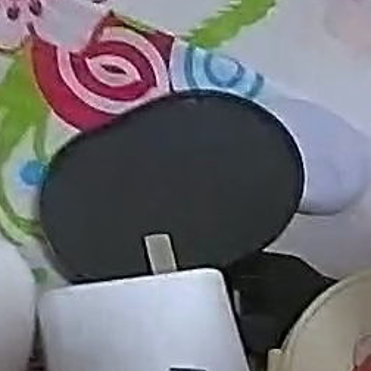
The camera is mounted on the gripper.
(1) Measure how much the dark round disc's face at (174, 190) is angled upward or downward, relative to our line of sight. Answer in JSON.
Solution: {"direction": "up", "degrees": 32}
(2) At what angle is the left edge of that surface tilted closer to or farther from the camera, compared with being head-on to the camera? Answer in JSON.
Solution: {"direction": "closer", "degrees": 4}
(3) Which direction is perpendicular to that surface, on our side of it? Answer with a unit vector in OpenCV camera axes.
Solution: [0.07, -0.53, -0.84]
